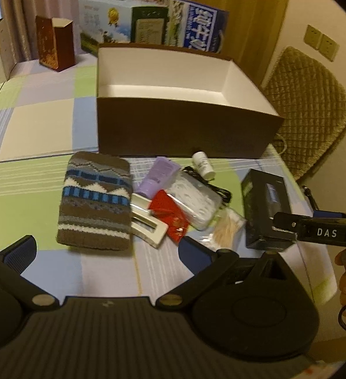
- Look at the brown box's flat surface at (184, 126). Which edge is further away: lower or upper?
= lower
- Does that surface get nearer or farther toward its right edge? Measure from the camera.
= farther
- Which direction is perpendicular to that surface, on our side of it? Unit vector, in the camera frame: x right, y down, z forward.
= [0.18, 0.84, -0.51]
